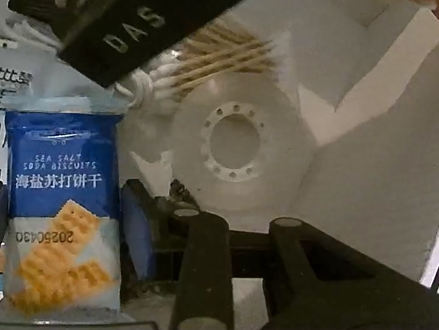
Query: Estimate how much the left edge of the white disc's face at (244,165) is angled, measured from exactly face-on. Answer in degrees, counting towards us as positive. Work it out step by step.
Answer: Normal (right, down, forward): [0.40, -0.20, -0.89]
Result: 27
